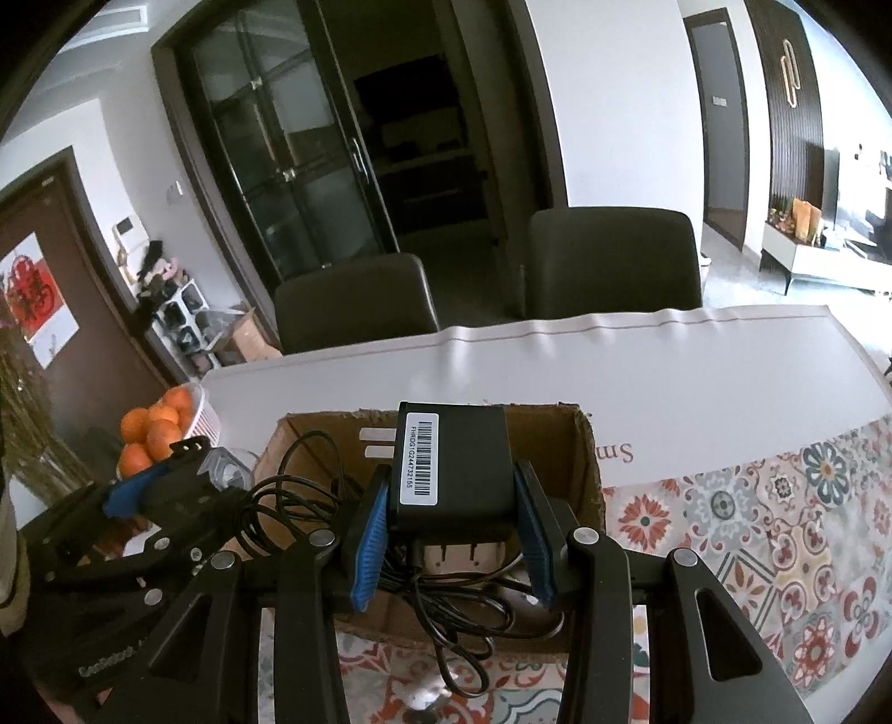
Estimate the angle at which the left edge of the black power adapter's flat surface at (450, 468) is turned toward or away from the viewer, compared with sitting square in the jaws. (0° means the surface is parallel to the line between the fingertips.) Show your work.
Normal (right, down, forward): x=0.03, y=-0.75, z=-0.66
Line between the fingertips: x=1.00, y=0.00, z=-0.01
Result: toward by 2 degrees

